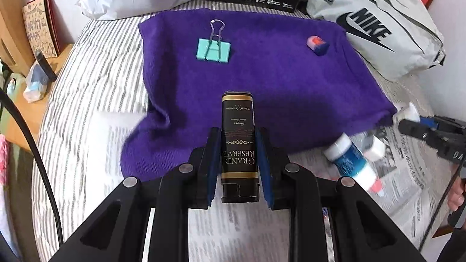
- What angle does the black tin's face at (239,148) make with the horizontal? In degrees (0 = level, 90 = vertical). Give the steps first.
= Normal (right, down, forward): x=0.09, y=-0.29, z=-0.95
Up: x=0.15, y=-0.38, z=-0.91
Result: 6°
